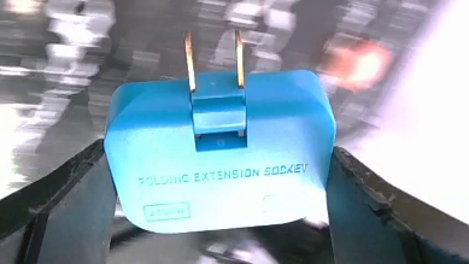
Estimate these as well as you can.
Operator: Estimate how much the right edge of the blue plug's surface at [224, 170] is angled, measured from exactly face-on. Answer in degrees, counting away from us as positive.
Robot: 6
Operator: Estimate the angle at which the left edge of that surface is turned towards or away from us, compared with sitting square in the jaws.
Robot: towards us by 5°
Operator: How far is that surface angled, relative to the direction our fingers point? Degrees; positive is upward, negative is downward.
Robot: 14
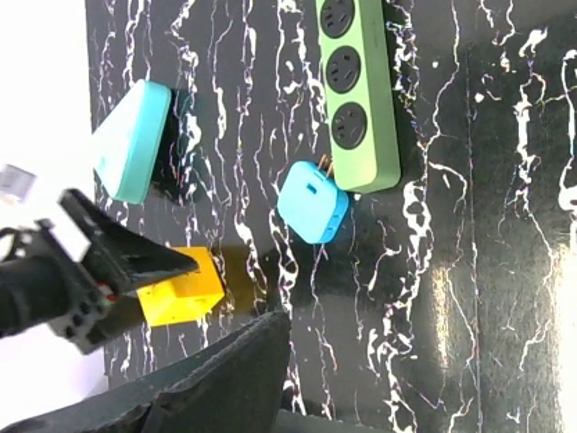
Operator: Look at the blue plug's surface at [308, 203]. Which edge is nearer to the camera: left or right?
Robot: the right edge
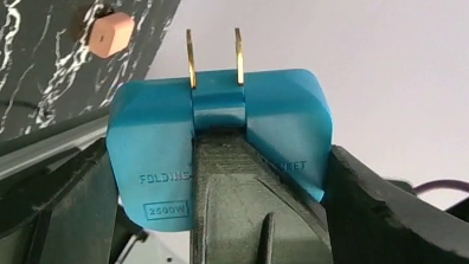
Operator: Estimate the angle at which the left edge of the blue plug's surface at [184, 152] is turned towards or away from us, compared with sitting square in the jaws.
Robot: towards us by 2°
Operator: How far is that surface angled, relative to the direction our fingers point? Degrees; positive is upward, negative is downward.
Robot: 19
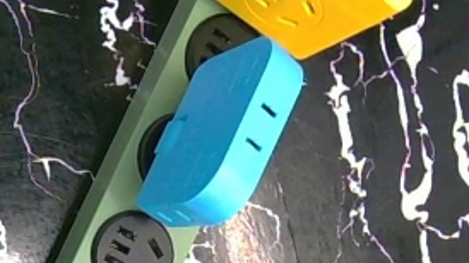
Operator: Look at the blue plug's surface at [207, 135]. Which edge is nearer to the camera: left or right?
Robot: the right edge
